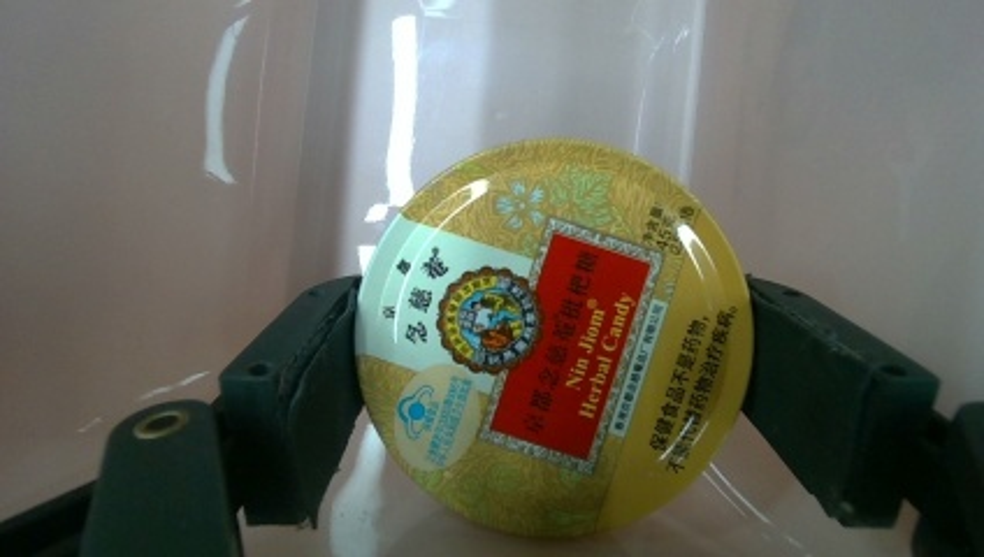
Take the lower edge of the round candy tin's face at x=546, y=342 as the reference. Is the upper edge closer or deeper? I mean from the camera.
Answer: Closer
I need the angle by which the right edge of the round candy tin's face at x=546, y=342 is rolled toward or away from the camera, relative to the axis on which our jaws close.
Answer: Toward by 1°
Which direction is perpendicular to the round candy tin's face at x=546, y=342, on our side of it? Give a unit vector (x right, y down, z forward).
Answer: [-0.02, 0.08, -1.00]
